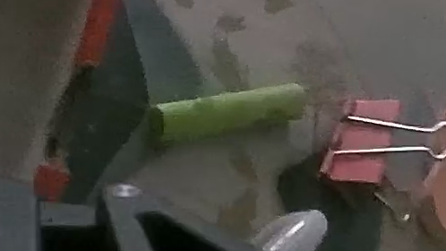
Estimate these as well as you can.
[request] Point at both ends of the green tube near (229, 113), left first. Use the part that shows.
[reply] (151, 126) and (306, 98)
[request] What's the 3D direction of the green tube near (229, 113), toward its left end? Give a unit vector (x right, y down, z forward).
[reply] [-0.82, 0.12, -0.56]
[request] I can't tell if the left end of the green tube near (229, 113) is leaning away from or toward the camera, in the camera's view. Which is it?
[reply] Toward the camera
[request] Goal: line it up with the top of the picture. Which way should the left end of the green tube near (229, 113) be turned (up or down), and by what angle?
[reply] Turn it 10° up
